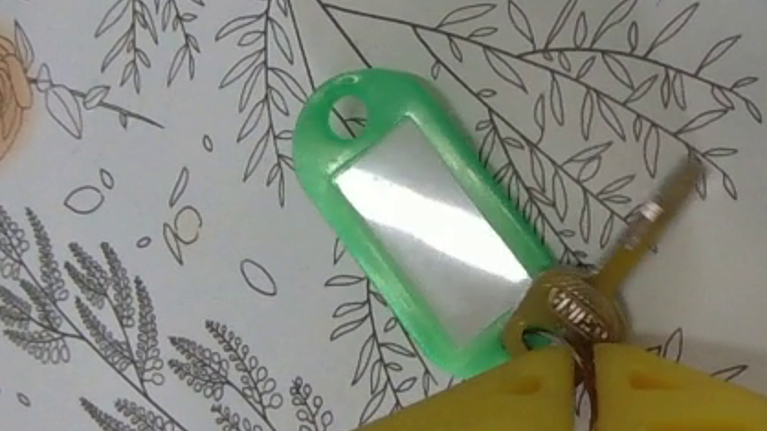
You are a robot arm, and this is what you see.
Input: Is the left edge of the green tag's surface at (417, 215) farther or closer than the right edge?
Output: farther
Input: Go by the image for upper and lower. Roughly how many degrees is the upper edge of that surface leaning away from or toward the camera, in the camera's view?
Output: 4° toward
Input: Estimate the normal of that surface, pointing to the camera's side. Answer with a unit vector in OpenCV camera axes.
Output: (-0.54, 0.06, -0.84)
